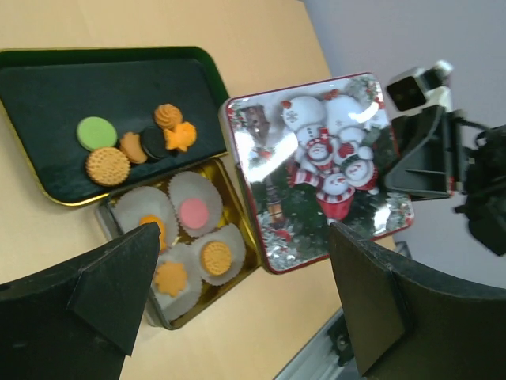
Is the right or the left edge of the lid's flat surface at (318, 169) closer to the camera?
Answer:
The left edge.
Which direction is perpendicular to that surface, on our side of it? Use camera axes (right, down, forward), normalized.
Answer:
(0.25, -0.04, -0.97)
